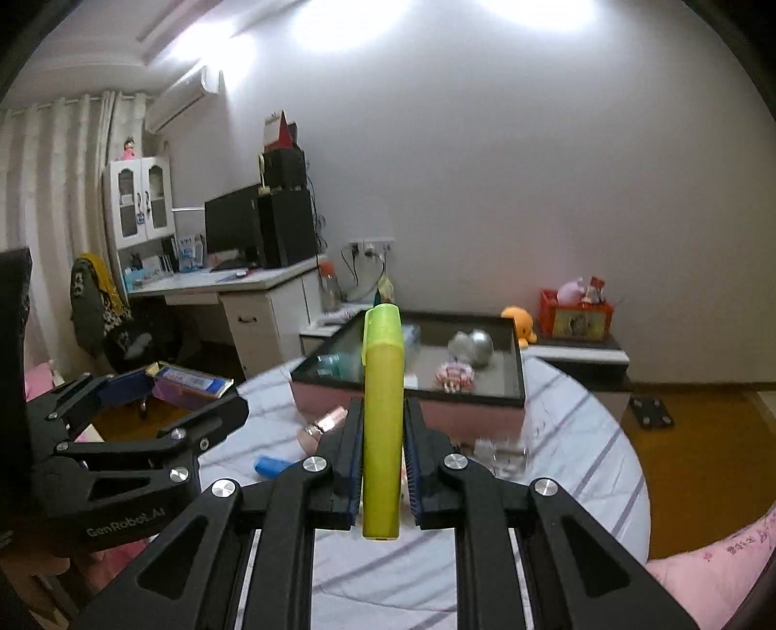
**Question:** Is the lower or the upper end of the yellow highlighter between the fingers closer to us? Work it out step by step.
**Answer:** Ends: lower column 381, row 539; upper column 384, row 303
Axis, upper to lower (right, down, forward): x=-0.01, y=0.84, z=-0.54
Result: the lower end

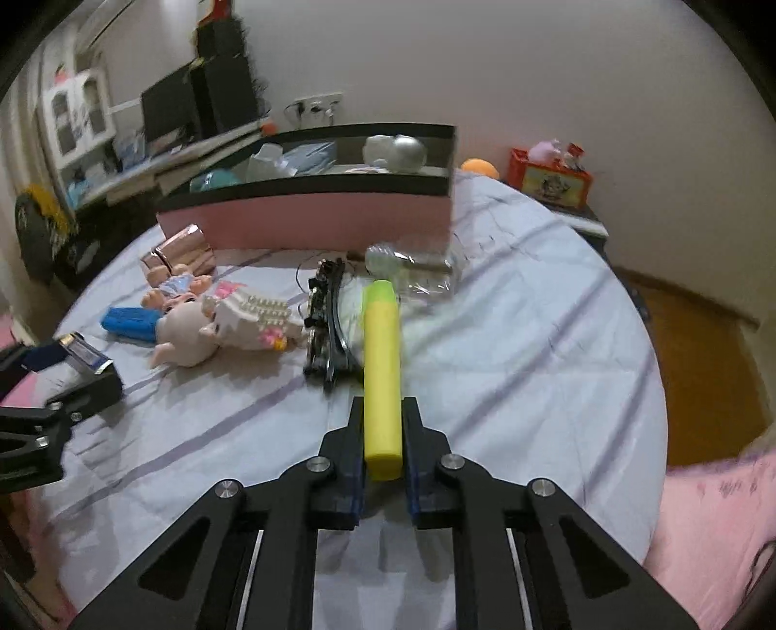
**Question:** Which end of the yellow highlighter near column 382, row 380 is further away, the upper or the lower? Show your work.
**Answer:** Ends: upper column 381, row 280; lower column 382, row 480
Axis, lower to upper (right, down, forward): x=-0.02, y=-0.64, z=0.77
Result: the upper end

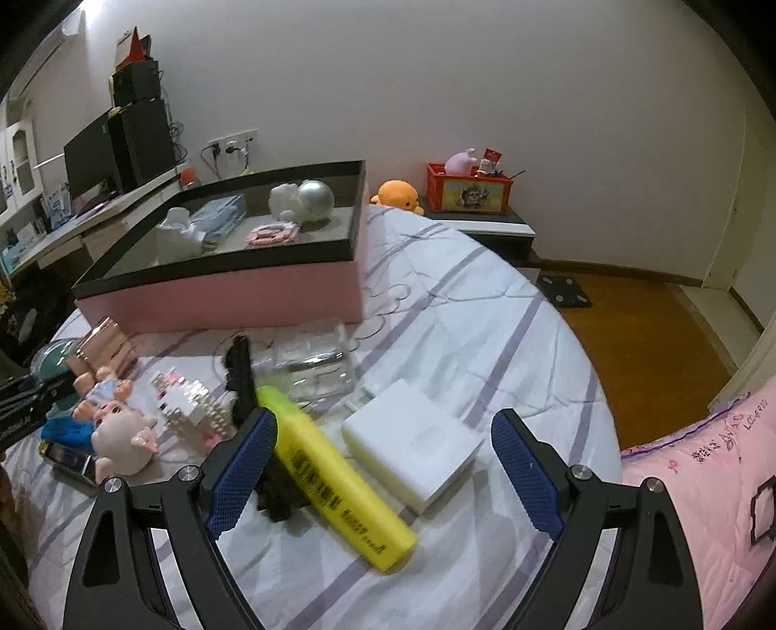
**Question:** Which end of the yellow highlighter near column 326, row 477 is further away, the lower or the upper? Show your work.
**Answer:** Ends: upper column 263, row 385; lower column 399, row 560
Axis, lower to upper (right, down, forward): x=-0.65, y=-0.51, z=0.56
Result: the upper end

